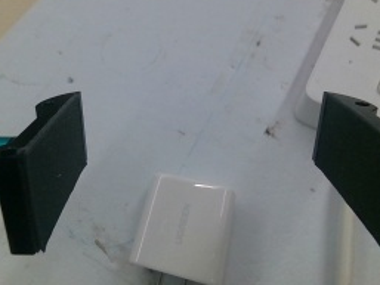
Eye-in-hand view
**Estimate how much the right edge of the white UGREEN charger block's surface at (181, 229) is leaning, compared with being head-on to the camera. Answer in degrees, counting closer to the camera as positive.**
5

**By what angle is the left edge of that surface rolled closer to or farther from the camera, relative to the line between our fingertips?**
6 deg farther

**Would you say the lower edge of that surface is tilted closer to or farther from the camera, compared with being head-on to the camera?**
closer

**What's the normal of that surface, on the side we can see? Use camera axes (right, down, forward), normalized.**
x=-0.06, y=-0.41, z=-0.91

